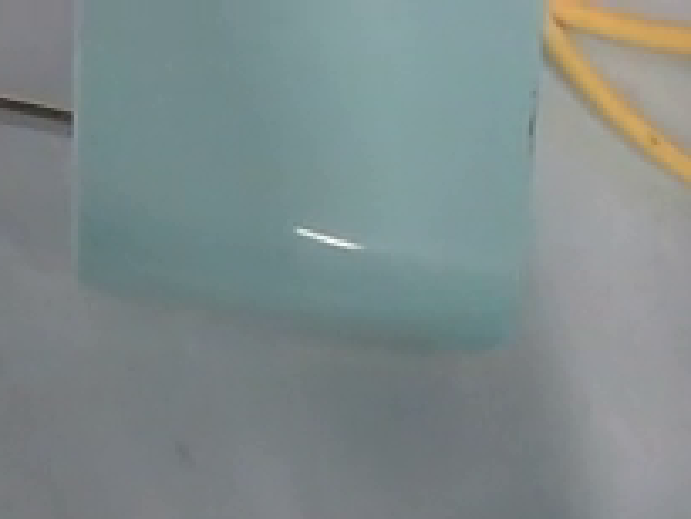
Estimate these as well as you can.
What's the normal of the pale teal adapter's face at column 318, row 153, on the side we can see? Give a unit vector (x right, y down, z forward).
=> x=0.14, y=-0.09, z=-0.99
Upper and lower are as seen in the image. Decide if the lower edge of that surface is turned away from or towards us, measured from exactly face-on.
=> towards
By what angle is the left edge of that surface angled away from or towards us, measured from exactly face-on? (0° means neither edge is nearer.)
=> towards by 8 degrees
